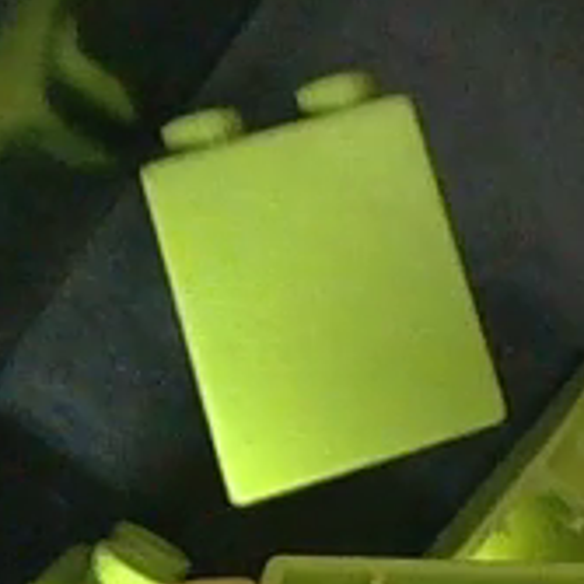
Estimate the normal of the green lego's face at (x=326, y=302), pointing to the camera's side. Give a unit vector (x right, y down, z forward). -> x=-0.01, y=-0.04, z=-1.00
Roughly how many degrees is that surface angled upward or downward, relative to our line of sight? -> up by 2°
